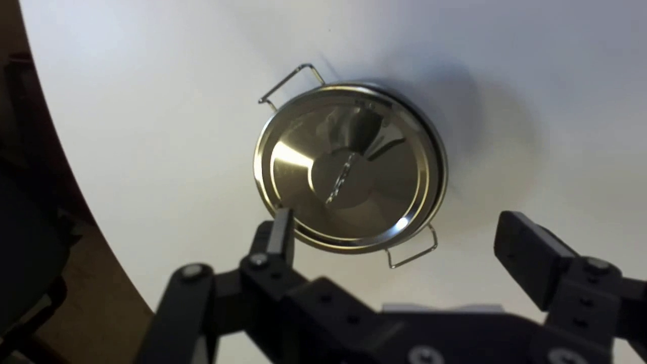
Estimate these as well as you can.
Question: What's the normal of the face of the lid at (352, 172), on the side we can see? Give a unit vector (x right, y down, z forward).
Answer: (-0.19, 0.40, -0.90)

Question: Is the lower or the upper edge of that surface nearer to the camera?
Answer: Upper.

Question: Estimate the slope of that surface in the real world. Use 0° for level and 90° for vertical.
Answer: 3°.

